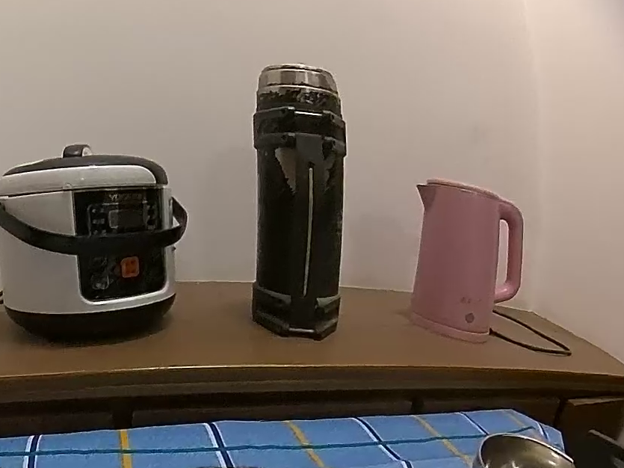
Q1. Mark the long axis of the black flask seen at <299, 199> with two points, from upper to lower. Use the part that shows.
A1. <290, 64> and <297, 336>

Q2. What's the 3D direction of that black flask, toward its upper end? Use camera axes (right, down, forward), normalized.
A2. [0.04, -1.00, -0.04]

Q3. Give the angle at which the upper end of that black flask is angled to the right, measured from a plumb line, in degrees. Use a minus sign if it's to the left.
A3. -3

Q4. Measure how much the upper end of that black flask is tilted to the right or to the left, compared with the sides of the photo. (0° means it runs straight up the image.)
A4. to the left by 1°

